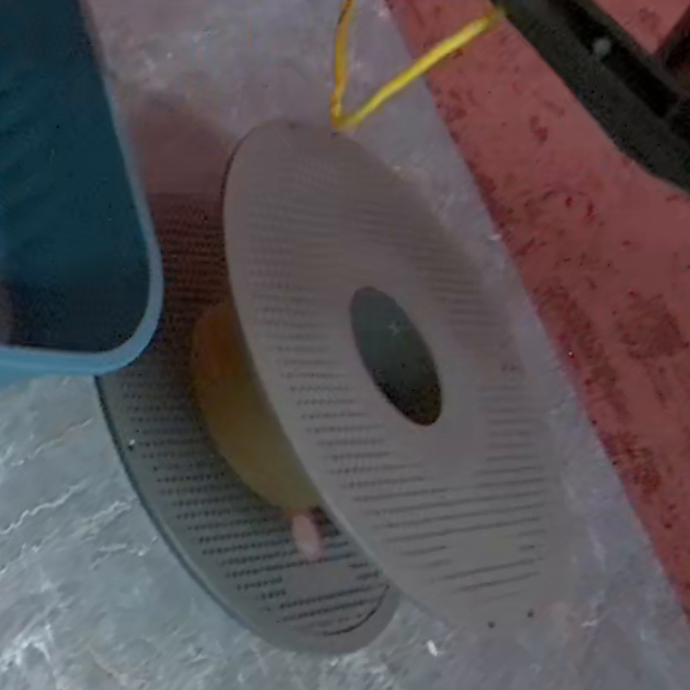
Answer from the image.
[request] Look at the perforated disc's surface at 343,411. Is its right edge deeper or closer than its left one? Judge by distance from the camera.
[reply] Deeper.
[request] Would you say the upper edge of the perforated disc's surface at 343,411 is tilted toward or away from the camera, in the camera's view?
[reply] Away from the camera.
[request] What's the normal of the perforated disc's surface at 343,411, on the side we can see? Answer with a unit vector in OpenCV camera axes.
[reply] [0.82, -0.37, -0.43]
